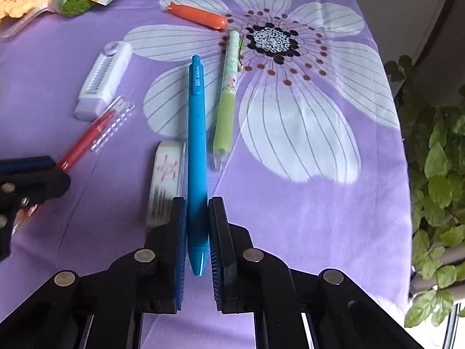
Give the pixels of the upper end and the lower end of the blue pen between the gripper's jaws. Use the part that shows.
(197,55) and (197,276)
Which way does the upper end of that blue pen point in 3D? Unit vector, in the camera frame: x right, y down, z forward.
[-0.07, -0.89, 0.45]
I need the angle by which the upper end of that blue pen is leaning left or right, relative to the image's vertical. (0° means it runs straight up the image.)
0 deg.
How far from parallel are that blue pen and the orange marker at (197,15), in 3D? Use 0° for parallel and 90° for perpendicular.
52 deg.
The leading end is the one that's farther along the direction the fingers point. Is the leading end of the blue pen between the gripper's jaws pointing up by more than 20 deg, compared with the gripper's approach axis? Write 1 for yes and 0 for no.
1
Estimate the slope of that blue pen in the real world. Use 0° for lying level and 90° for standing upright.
3 deg.
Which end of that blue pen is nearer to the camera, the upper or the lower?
Lower.
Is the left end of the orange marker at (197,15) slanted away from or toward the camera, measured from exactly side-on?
Away.
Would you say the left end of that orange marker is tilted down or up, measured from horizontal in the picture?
Up.
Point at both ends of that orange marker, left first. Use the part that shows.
(167,7) and (226,25)
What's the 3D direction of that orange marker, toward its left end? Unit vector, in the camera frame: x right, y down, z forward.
[-0.83, -0.52, 0.21]
